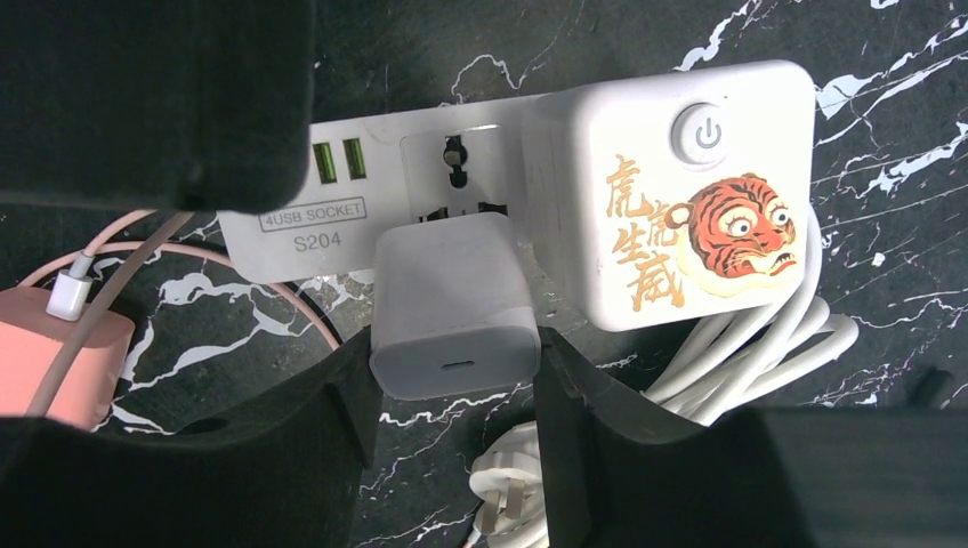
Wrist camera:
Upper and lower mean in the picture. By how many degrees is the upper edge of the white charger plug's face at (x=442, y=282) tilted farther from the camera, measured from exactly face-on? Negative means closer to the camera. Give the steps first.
Normal (right, down, forward): x=-0.10, y=-0.69, z=-0.71
Result: 44
